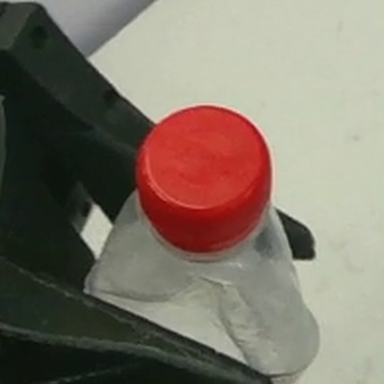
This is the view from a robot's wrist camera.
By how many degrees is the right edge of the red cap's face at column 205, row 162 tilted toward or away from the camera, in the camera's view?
Toward by 2 degrees
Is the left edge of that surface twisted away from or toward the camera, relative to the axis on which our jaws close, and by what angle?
Away by 1 degree
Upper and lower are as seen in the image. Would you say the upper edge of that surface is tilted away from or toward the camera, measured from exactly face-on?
Away
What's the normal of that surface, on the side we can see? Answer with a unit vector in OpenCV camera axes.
[-0.05, -0.45, -0.89]
